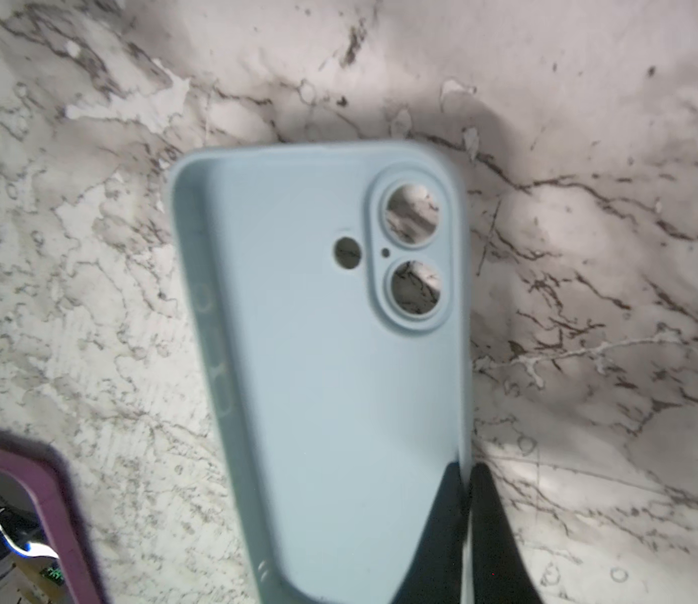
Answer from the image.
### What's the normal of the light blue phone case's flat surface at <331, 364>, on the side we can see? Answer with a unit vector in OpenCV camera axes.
(-0.52, 0.30, -0.80)

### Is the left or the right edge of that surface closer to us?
The right edge.

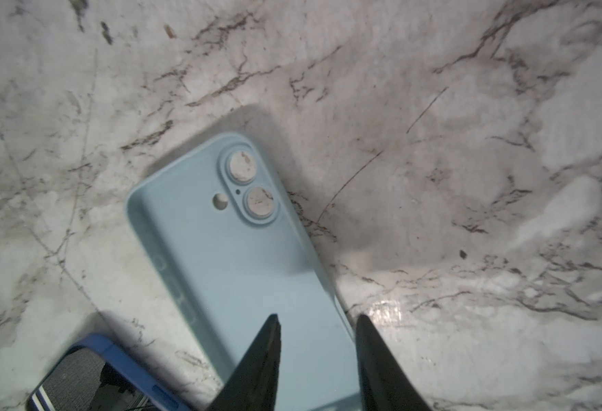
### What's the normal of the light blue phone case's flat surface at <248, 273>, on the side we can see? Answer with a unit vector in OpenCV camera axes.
(-0.15, 0.20, -0.97)

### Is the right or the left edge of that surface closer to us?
The right edge.

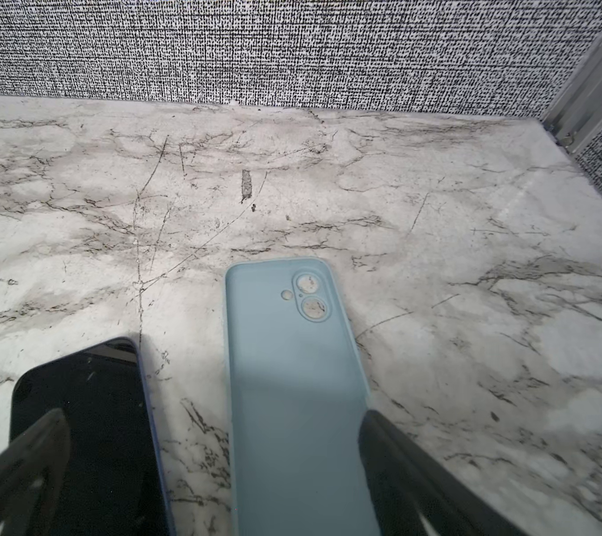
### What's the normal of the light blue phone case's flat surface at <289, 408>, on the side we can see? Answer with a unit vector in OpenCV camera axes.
(0.15, -0.62, -0.77)

